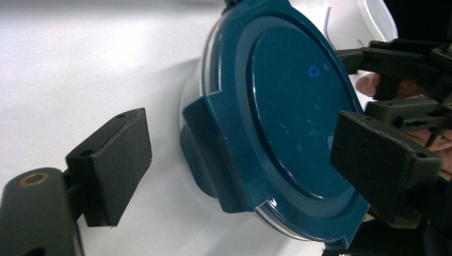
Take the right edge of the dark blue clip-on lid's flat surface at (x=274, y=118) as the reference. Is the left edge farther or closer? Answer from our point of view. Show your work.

Normal (right, down, forward): [0.59, -0.26, -0.76]
Result: Closer

